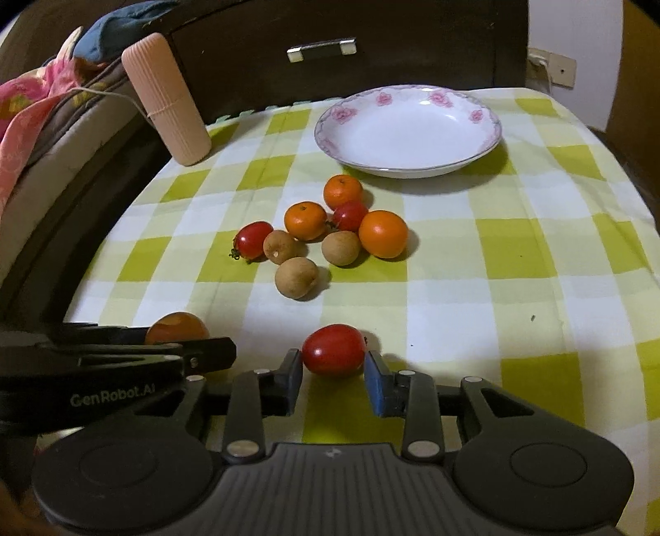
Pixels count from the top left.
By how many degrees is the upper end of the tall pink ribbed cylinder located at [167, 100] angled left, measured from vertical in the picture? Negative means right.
25
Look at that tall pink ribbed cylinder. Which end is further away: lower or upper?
the lower end
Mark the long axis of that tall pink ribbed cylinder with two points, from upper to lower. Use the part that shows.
[141, 39] and [197, 162]
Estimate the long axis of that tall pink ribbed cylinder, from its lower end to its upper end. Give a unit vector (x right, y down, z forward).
(-0.16, -0.60, -0.78)
